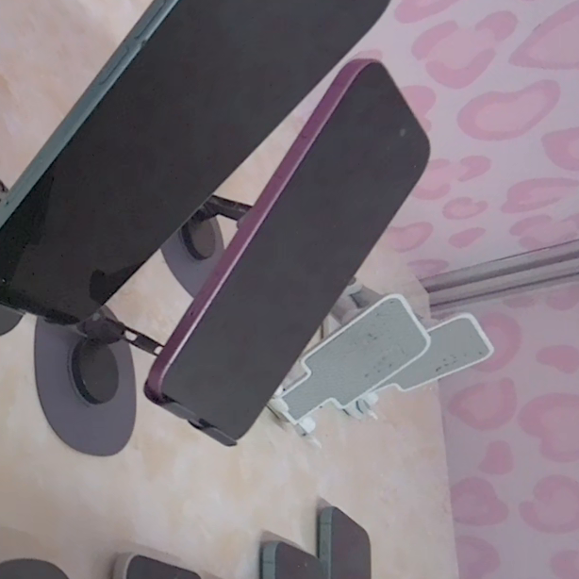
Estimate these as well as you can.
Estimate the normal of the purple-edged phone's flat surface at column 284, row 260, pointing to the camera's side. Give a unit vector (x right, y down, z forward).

(0.75, 0.33, -0.57)

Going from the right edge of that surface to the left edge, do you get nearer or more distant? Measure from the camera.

Nearer.

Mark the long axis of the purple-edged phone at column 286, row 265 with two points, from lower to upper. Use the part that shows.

column 187, row 422 and column 408, row 73

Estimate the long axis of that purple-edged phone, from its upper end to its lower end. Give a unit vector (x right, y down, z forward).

(-0.50, 0.85, -0.16)

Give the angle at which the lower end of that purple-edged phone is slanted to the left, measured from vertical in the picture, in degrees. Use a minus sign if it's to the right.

32

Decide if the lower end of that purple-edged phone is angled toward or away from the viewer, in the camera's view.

Toward.

